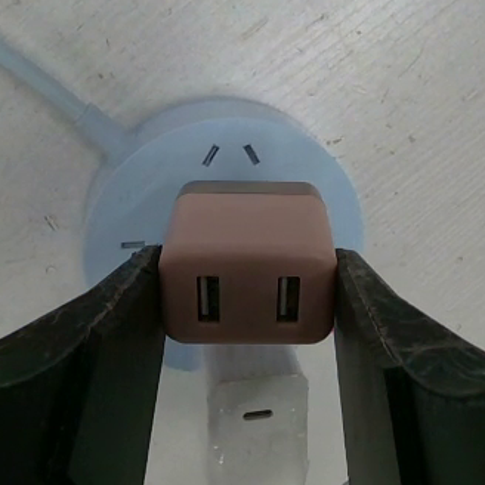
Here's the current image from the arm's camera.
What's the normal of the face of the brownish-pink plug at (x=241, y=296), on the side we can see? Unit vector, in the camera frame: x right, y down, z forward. (-0.04, 0.41, -0.91)
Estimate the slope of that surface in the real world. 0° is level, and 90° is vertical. 13°
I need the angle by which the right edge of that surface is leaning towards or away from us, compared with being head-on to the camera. 3° towards
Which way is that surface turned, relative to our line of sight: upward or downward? down
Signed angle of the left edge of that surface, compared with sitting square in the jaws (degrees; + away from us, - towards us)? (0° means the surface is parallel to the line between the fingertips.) -1
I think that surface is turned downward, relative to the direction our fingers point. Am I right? no
